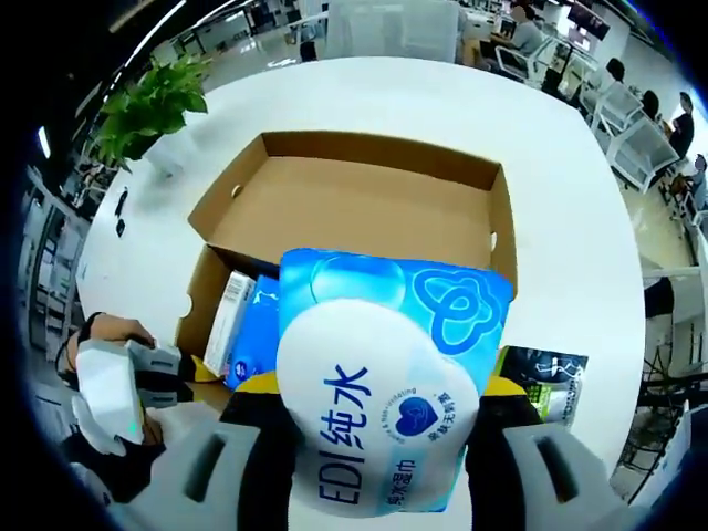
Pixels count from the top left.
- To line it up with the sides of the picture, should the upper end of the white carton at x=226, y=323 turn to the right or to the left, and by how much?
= turn it 19° left
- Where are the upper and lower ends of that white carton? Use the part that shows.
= x=245, y=275 and x=211, y=373
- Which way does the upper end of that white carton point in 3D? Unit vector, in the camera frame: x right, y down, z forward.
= x=0.34, y=-0.90, z=0.28
